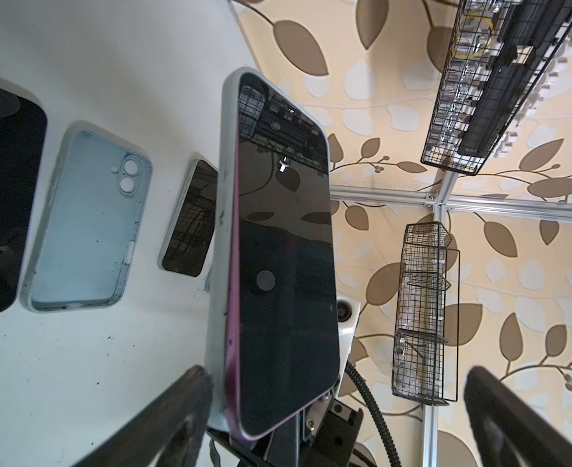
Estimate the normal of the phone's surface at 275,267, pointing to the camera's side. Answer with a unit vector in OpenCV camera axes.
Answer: (0.70, -0.17, -0.69)
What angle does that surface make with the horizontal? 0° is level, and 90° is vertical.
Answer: 26 deg
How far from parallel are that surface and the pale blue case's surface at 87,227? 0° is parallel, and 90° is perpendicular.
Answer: 25 deg
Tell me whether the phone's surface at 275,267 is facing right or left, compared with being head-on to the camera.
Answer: Right
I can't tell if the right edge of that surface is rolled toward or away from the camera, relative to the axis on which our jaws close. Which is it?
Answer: Away from the camera
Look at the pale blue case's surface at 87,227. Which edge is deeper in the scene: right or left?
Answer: The right edge
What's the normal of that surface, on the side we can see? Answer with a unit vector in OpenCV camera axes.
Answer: (0.90, 0.11, -0.43)
